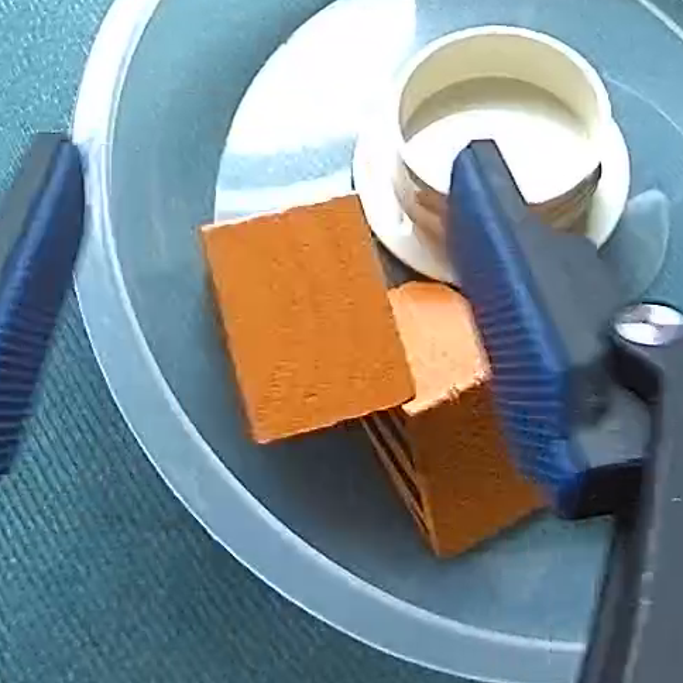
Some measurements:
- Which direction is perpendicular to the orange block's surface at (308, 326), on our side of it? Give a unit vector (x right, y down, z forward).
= [0.09, -0.02, -1.00]
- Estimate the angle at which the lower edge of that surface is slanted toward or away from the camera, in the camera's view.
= 2° toward
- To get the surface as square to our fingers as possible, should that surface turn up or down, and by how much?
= turn it 44° down
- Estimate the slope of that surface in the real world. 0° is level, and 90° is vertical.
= 16°
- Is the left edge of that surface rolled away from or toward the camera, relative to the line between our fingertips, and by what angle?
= 1° away
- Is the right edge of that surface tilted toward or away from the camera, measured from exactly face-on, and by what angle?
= 3° away
